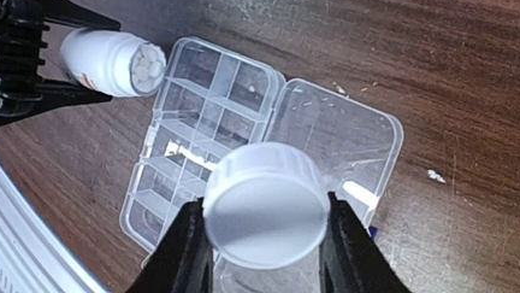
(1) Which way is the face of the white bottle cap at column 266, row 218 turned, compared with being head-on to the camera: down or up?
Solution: down
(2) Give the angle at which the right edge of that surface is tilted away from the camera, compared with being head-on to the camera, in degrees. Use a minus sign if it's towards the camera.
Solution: 2
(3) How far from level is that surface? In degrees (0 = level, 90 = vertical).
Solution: 35°
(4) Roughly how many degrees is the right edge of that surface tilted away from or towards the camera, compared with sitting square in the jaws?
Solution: away from the camera by 2°
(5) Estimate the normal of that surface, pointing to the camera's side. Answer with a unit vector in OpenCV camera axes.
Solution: x=0.02, y=0.43, z=-0.90
